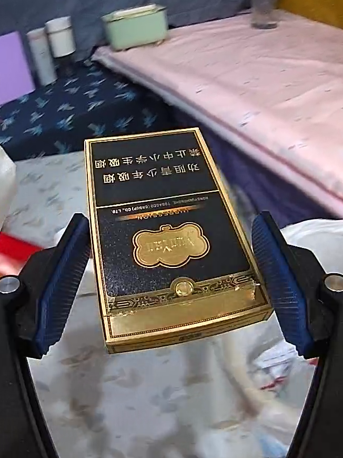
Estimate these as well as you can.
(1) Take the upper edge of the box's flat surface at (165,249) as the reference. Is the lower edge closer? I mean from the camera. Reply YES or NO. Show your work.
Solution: Normal (right, down, forward): x=0.03, y=-0.49, z=-0.87
Result: YES
